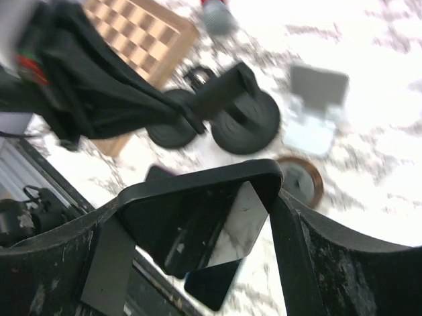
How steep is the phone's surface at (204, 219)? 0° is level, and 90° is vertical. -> 64 deg
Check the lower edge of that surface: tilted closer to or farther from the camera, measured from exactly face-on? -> Farther
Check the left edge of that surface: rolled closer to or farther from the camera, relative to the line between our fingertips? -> Closer
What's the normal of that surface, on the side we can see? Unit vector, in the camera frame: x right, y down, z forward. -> x=0.23, y=0.70, z=-0.68
